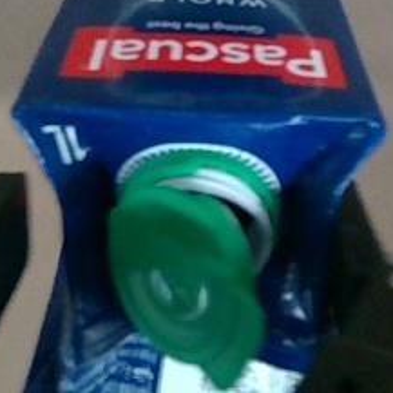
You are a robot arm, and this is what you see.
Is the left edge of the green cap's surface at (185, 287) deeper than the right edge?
yes
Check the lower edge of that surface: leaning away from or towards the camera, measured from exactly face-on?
away
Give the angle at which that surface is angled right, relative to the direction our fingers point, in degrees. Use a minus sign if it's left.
-16
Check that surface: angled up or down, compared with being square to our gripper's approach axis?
down
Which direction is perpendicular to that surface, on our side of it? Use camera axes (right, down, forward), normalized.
(-0.29, 0.53, -0.80)
